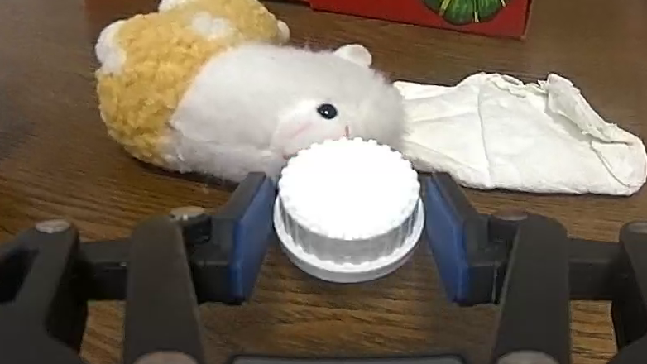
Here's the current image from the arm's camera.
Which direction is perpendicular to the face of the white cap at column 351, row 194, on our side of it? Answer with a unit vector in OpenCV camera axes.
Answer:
x=0.00, y=-0.70, z=-0.71
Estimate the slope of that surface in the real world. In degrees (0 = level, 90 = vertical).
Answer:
6°.
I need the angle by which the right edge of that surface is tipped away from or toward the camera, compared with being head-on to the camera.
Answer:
Away from the camera by 3°.
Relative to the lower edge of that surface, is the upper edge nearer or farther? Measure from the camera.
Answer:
Farther.
